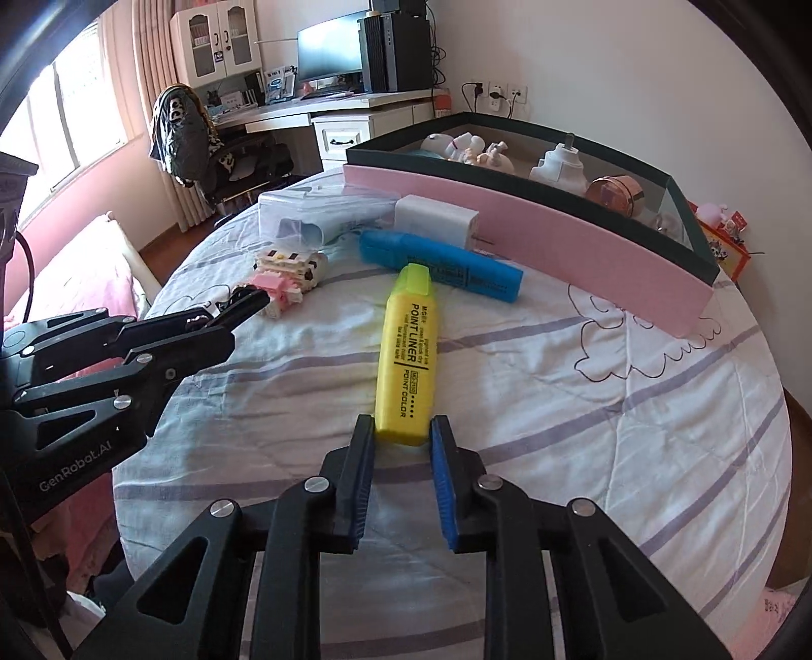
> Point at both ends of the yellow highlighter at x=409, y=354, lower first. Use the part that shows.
x=401, y=445 and x=417, y=263
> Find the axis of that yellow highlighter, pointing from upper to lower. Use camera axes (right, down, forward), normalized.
[-0.08, 0.78, -0.62]
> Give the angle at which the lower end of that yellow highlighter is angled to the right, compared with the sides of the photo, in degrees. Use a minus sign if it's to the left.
-5
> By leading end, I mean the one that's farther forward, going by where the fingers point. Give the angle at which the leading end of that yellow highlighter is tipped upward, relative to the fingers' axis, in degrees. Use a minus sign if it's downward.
40
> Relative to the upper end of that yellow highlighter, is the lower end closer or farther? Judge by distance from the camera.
Closer
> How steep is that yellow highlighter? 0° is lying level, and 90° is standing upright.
3 degrees
